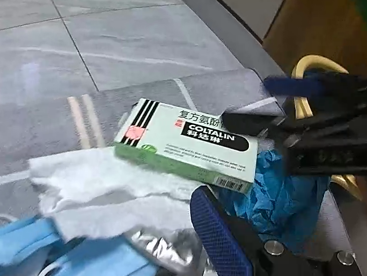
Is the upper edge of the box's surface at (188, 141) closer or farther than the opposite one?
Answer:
farther
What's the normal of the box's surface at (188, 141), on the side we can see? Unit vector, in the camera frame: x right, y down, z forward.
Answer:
x=0.15, y=-0.69, z=-0.71
